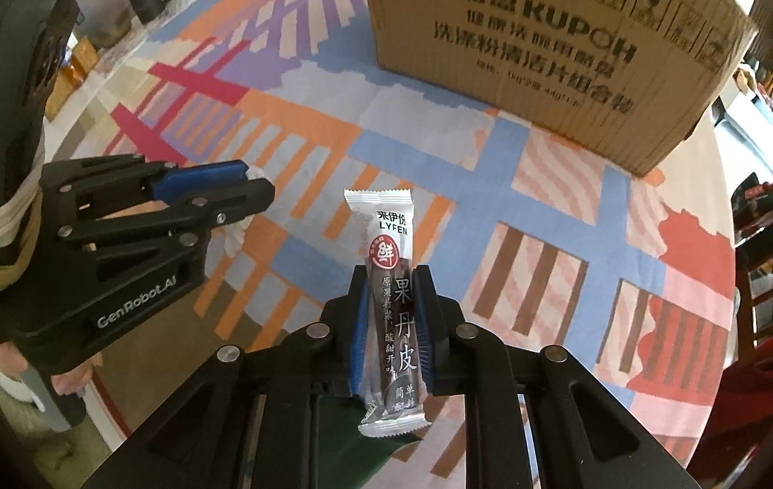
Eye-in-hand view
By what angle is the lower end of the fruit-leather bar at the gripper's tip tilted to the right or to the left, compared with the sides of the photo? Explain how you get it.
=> Ends: lower 392,436; upper 390,188
Result: 0 degrees
